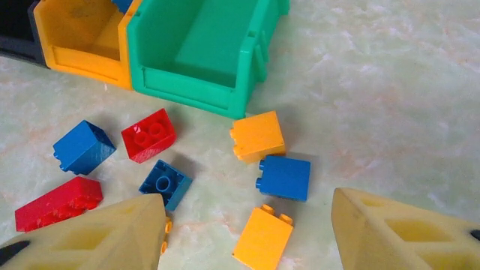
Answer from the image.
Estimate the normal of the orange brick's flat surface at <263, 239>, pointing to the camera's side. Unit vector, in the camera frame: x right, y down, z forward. [-0.21, -0.33, -0.92]
